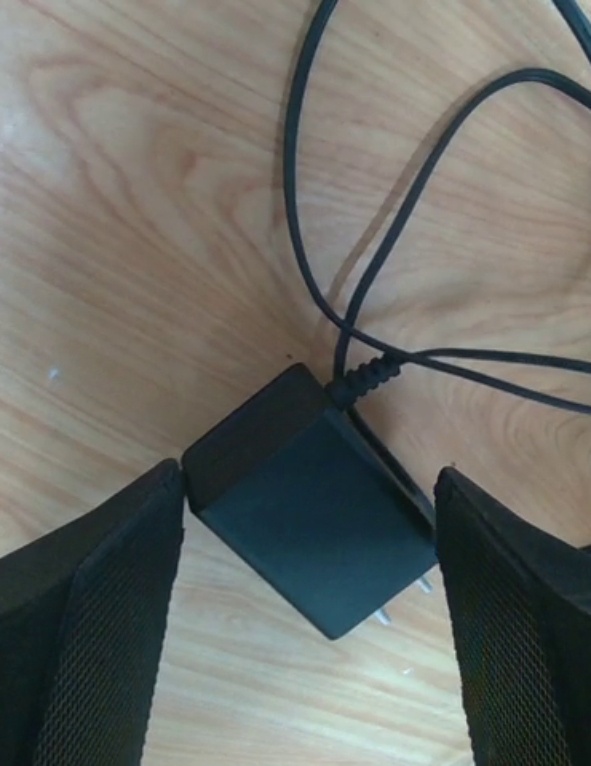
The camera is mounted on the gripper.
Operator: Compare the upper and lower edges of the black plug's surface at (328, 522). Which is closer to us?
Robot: upper
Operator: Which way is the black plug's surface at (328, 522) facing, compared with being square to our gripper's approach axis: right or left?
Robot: right
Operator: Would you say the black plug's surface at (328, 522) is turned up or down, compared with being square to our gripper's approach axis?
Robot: up
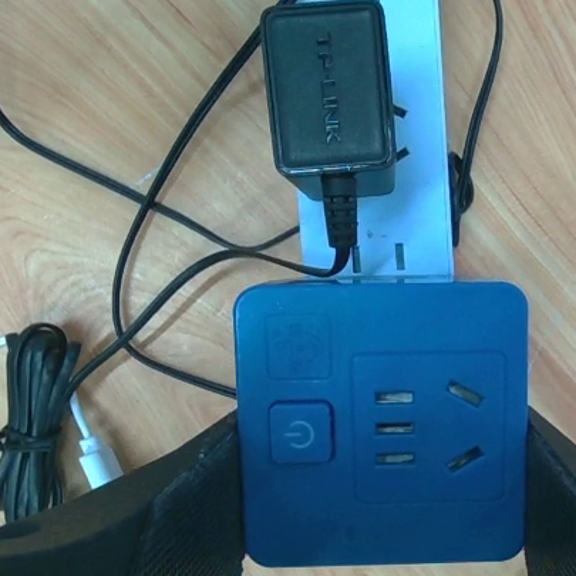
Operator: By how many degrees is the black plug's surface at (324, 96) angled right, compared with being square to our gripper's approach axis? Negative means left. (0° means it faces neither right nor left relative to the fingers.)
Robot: 8
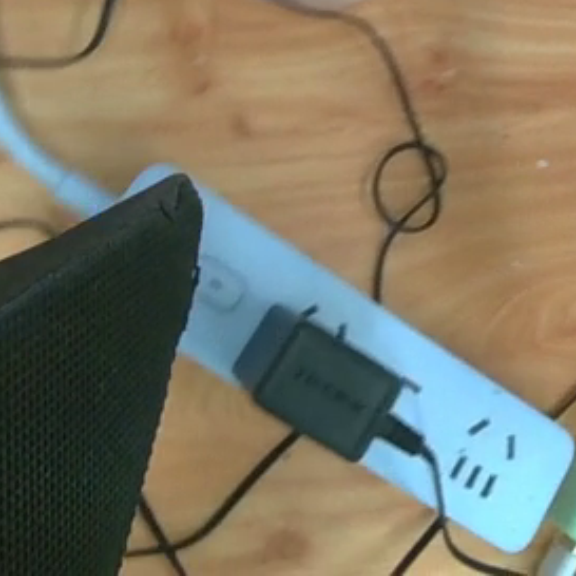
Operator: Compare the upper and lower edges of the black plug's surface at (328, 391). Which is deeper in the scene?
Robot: lower
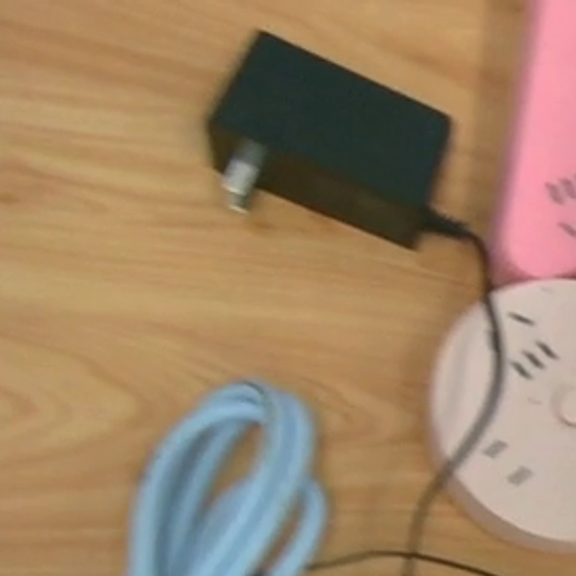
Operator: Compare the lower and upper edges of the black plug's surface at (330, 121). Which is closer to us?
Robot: lower
